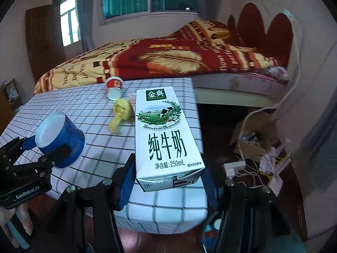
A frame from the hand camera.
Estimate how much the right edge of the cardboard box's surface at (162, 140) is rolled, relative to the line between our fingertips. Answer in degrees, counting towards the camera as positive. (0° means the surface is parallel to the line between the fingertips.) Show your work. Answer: Normal (right, down, forward): (-0.05, -0.66, -0.75)
Line between the fingertips: (1.00, 0.00, 0.01)
Result: 3
